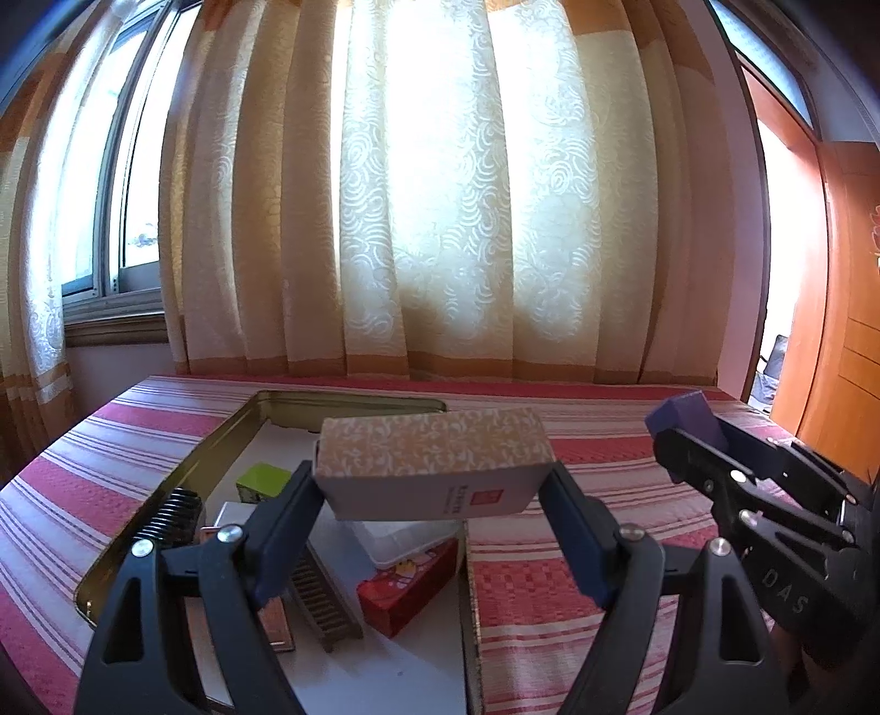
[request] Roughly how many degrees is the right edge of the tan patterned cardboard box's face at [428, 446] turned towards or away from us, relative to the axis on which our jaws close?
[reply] Away by 2°.
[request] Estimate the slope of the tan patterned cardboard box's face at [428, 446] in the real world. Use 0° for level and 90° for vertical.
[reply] 25°.
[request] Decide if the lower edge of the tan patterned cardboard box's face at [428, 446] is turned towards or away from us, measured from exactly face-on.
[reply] Towards.
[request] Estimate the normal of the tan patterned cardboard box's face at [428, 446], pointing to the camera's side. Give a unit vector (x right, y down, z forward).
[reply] (0.07, -0.75, -0.66)
